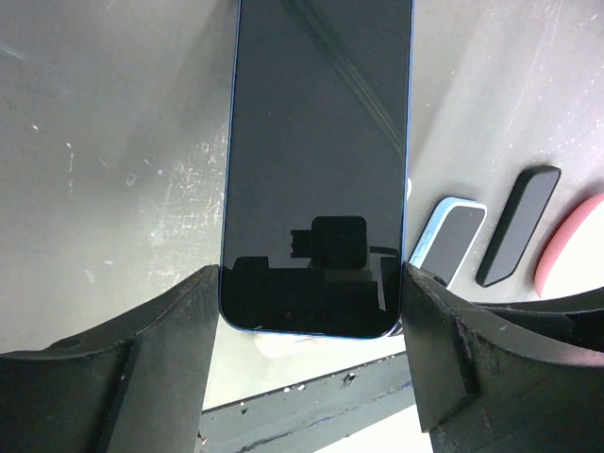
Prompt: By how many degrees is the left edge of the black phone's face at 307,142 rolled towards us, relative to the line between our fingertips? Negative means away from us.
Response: 1

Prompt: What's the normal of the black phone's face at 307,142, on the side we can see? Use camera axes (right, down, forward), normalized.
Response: (-0.02, 0.07, -1.00)

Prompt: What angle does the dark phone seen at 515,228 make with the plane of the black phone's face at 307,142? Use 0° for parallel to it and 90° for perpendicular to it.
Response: 23 deg

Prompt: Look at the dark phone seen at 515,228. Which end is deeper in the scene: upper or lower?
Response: lower

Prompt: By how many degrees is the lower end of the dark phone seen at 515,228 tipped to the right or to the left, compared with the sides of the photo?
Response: 26 deg left

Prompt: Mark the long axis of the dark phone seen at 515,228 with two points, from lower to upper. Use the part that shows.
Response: 486,288 and 545,164

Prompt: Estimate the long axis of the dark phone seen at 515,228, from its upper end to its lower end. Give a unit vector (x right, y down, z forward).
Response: (-0.15, 0.87, 0.46)

